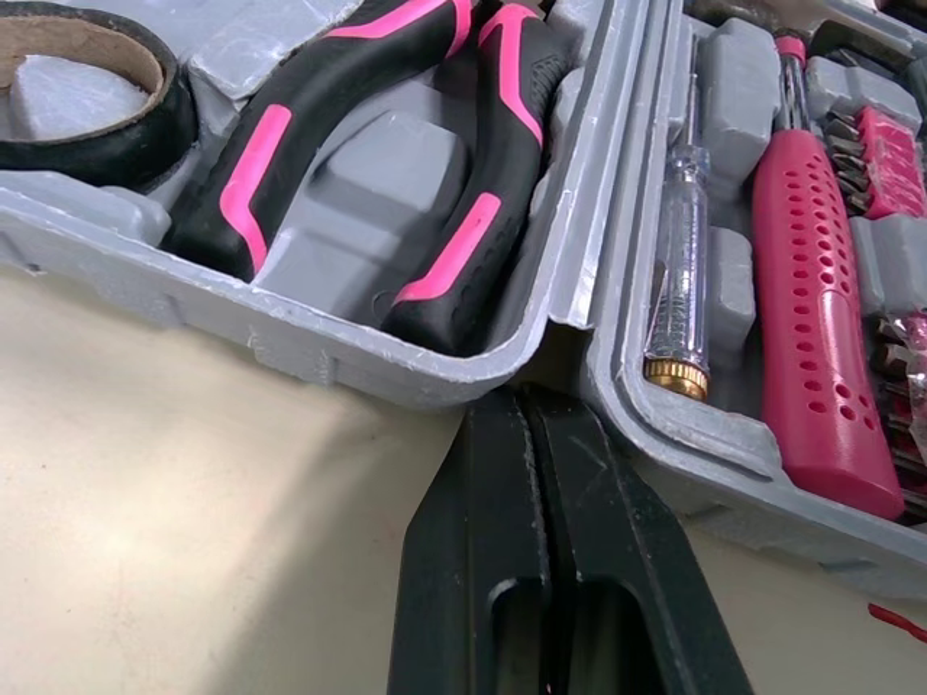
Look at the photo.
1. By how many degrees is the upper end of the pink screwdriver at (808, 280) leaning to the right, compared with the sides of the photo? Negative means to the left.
-6
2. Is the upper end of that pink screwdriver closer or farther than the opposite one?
Farther.
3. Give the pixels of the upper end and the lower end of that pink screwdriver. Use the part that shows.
(781, 37) and (832, 516)
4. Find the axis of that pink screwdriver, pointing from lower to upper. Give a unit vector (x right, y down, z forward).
(0.27, -0.78, 0.56)
